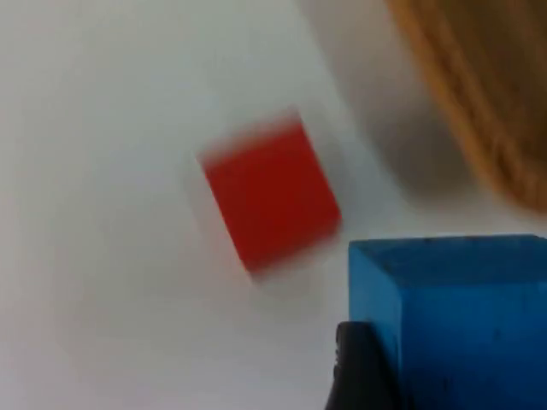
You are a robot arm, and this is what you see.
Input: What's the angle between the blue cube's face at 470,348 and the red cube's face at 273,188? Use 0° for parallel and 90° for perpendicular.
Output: 10 deg.
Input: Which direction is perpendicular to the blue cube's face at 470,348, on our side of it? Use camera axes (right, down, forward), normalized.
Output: [-0.01, 0.05, -1.00]
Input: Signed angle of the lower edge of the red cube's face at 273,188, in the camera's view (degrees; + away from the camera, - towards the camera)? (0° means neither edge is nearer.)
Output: -8
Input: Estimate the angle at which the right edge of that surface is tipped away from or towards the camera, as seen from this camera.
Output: Towards by 6 deg.
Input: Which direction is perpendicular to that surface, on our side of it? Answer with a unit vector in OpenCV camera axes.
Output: [-0.10, -0.10, -0.99]
